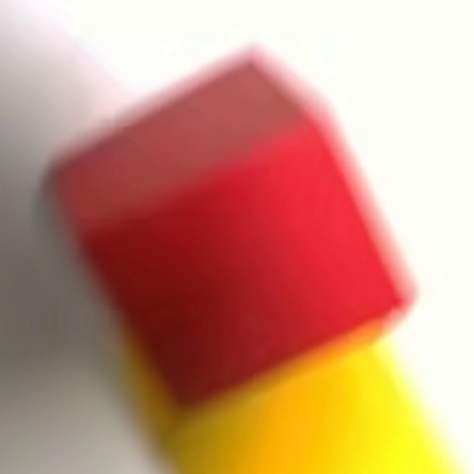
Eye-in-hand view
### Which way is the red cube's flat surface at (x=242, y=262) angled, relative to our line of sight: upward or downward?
Down.

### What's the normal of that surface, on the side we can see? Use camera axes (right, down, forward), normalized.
(0.24, 0.31, -0.92)

